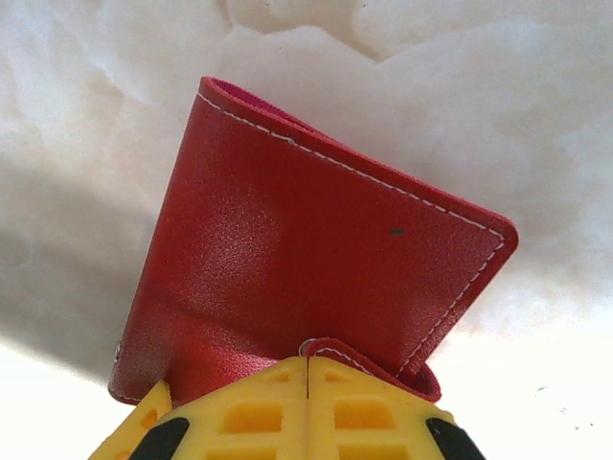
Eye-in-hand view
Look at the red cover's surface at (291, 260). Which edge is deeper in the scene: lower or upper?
Lower.

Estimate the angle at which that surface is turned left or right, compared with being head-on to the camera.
Left by 12°.

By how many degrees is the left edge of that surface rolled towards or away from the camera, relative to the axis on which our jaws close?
Away by 9°.

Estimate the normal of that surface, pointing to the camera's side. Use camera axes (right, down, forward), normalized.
(-0.15, 0.40, -0.90)

